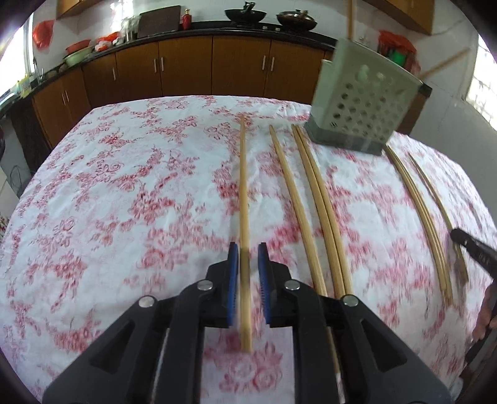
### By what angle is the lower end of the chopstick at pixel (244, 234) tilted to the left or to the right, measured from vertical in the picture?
right by 1°

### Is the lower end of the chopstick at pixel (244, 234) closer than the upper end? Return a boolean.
true

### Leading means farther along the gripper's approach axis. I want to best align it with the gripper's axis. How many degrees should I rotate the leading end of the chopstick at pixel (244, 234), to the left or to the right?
turn it right by 1°

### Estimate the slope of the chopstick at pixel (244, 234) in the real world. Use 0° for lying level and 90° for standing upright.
0°

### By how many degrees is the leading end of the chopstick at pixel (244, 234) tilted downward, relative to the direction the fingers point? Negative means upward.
-36

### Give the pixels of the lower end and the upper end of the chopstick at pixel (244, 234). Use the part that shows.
(246, 352) and (242, 115)

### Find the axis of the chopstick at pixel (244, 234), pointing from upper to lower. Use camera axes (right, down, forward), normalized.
x=0.03, y=0.78, z=-0.62

